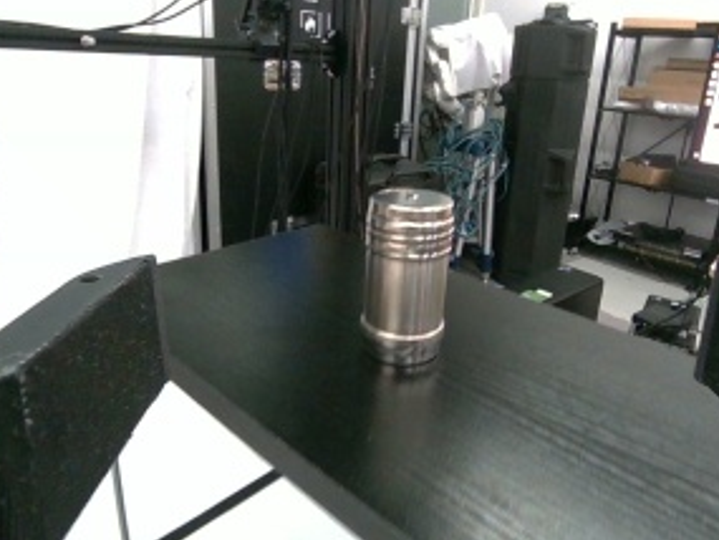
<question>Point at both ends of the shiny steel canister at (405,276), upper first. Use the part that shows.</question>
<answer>(415,189) and (396,364)</answer>
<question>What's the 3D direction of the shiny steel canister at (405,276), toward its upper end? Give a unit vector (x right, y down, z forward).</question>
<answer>(0.07, -0.93, -0.35)</answer>
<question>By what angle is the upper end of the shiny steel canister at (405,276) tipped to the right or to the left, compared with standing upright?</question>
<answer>1° to the right</answer>
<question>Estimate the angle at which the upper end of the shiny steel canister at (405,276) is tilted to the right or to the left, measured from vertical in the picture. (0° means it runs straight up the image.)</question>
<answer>6° to the right</answer>
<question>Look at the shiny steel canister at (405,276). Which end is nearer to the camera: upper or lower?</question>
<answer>the upper end</answer>
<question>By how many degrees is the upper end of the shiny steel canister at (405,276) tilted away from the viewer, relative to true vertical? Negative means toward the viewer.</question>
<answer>2</answer>
